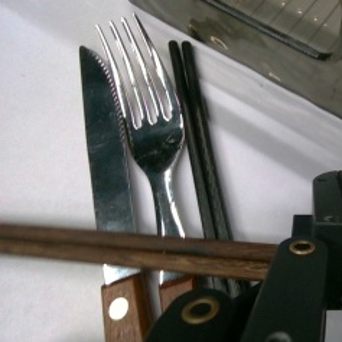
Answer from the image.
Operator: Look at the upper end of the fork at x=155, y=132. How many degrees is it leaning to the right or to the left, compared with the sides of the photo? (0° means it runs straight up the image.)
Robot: to the left by 4 degrees
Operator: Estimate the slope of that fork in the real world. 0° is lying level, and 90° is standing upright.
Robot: 0 degrees
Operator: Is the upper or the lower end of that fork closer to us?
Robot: the lower end
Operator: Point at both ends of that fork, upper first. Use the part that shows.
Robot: x=146, y=14 and x=164, y=240
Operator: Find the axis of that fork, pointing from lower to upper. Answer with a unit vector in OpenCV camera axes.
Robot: x=-0.08, y=-0.92, z=0.38
